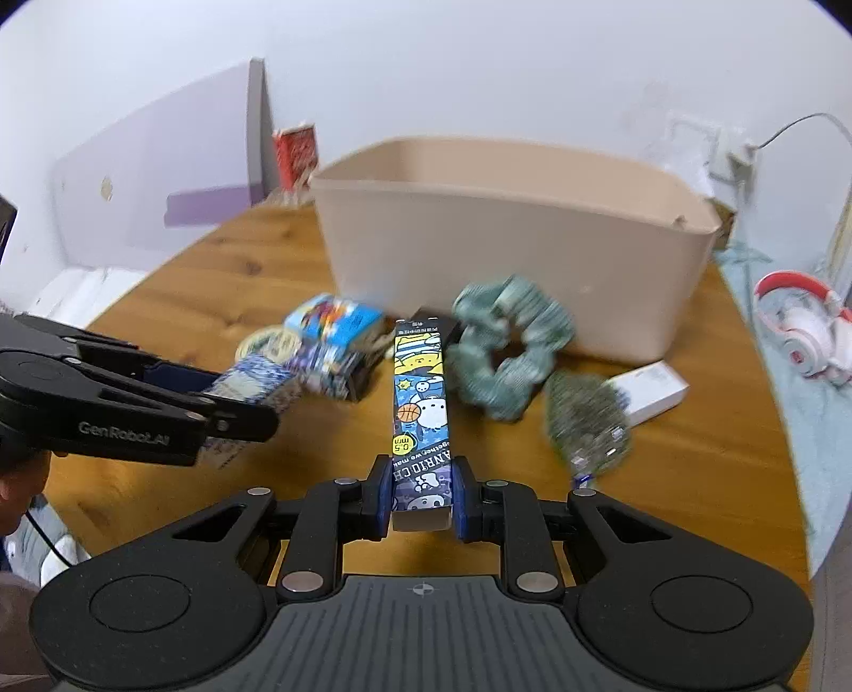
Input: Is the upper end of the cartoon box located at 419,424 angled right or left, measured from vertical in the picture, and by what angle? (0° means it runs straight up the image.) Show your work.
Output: Ends: upper 414,318; lower 425,530
Result: 3° left.
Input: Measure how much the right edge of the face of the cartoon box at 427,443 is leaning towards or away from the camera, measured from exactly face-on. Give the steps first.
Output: Normal (right, down, forward): (-0.09, -0.76, -0.64)
Result: 6° towards the camera.
